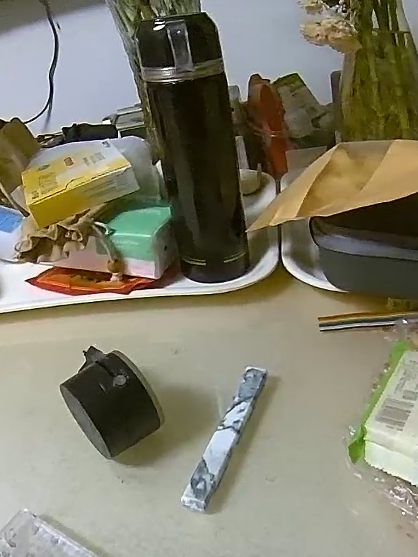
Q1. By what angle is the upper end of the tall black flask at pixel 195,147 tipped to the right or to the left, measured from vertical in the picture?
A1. to the left by 9°

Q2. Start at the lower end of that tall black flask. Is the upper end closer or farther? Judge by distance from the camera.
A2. closer

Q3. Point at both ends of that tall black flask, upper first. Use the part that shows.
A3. 173,16 and 213,283

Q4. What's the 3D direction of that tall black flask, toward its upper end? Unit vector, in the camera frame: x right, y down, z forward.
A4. x=-0.09, y=-0.84, z=-0.53

